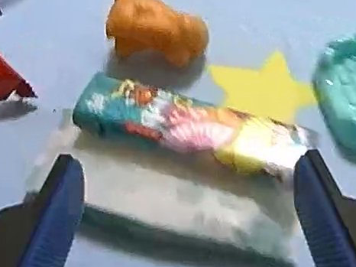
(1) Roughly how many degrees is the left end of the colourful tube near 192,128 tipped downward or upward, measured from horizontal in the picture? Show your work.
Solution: Ends: left 77,95; right 309,158
Result: 15 deg upward
